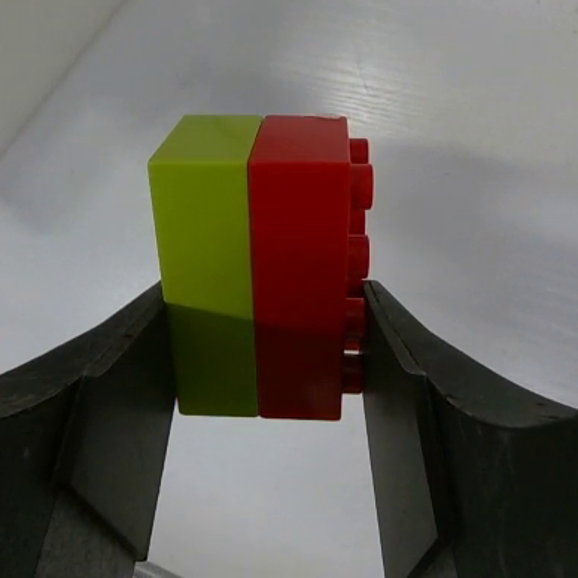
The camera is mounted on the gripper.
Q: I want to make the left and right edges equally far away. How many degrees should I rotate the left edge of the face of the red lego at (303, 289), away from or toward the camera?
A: Turn it toward the camera by 2 degrees
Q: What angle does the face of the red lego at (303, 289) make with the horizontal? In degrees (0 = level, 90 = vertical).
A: 22 degrees
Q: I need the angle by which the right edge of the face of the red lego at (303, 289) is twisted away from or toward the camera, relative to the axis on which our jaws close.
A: Toward by 2 degrees
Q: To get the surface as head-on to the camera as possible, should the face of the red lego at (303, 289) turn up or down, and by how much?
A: Turn it up by 33 degrees
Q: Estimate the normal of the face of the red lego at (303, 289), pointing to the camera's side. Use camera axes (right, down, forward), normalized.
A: (-0.05, 0.54, -0.84)
